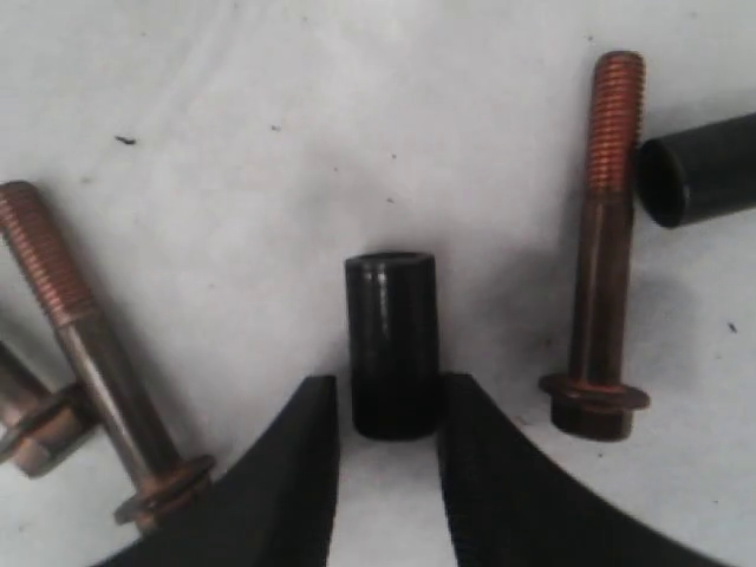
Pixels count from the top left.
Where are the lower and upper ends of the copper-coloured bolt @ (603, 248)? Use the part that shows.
(589, 438) and (619, 51)
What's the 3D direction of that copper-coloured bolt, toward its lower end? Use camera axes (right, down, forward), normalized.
x=-0.06, y=0.99, z=0.09
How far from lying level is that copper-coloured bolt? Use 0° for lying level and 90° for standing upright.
2°
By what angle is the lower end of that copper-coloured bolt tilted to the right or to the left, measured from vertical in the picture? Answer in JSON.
{"direction": "left", "degrees": 4}
